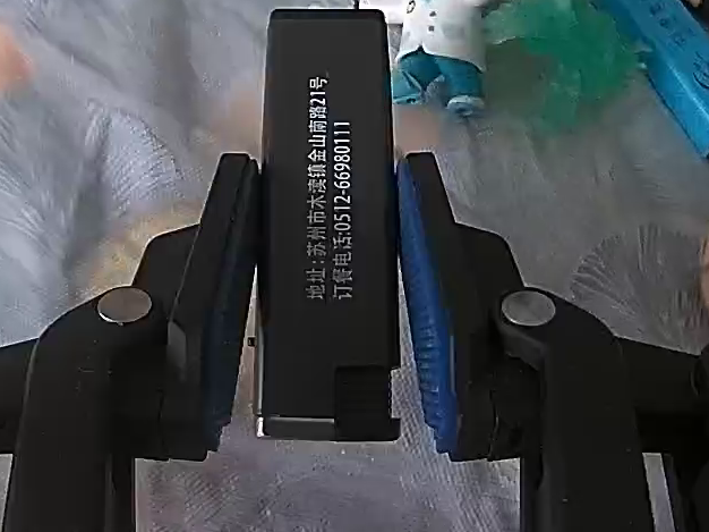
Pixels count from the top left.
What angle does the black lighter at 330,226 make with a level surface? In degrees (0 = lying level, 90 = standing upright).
4 deg
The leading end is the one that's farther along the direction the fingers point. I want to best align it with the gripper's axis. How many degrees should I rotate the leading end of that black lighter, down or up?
Turn it 36 deg down
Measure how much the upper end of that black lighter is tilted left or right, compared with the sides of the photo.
0 deg
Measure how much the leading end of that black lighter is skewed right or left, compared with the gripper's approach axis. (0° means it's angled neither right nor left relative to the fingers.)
1 deg right
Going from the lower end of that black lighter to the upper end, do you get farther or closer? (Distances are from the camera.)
Farther
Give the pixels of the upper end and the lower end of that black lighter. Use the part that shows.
330,8 and 330,442
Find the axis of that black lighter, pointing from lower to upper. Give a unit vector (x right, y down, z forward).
[-0.02, -0.96, 0.29]
